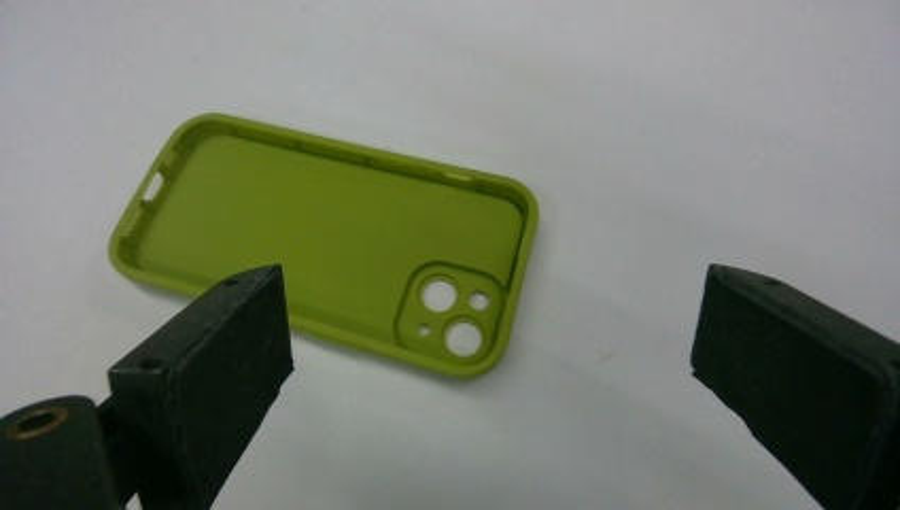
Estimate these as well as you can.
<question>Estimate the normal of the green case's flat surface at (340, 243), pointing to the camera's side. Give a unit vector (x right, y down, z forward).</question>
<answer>x=-0.04, y=-0.38, z=-0.92</answer>
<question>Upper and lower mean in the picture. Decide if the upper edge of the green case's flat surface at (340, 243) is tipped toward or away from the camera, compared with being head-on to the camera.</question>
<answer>Away from the camera.</answer>
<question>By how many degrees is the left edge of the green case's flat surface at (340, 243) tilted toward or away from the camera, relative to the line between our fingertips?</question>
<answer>3° away from the camera.</answer>
